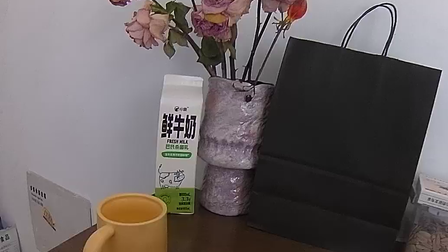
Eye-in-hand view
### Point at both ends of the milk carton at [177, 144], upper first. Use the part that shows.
[186, 75] and [172, 213]

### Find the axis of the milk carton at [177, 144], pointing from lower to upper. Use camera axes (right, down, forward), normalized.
(0.13, -0.98, -0.12)

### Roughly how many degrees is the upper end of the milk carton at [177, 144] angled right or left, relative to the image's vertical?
6 degrees right

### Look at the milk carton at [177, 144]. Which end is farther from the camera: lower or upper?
Lower

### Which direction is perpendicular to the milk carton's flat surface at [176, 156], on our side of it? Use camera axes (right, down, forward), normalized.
(0.17, 0.16, -0.97)

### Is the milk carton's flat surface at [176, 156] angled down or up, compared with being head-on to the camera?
Down

